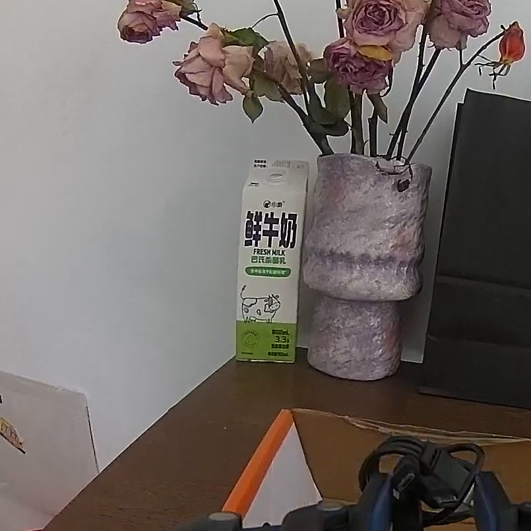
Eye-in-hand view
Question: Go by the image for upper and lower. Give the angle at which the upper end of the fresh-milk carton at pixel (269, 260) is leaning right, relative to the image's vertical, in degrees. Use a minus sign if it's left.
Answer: 5

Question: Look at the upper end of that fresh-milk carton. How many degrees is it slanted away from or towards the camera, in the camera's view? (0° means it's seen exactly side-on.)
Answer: Towards the camera by 8°.

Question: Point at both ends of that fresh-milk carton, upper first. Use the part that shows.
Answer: (281, 159) and (263, 362)

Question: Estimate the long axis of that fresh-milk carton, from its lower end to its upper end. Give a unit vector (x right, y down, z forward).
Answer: [0.07, -0.99, -0.14]

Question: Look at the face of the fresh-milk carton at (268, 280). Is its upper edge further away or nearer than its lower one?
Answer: Nearer.

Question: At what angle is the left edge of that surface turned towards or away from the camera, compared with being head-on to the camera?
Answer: Away from the camera by 7°.

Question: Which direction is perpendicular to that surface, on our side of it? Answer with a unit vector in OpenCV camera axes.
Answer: [-0.12, 0.14, -0.98]

